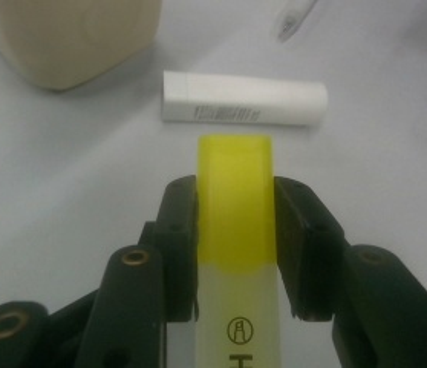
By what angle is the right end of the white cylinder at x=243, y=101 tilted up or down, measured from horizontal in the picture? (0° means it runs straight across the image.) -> 5° down
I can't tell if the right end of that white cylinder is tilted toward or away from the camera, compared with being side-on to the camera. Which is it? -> Away
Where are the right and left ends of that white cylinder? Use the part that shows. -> x=327, y=108 and x=162, y=94
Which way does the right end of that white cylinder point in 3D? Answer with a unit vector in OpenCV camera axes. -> (0.98, 0.03, 0.21)
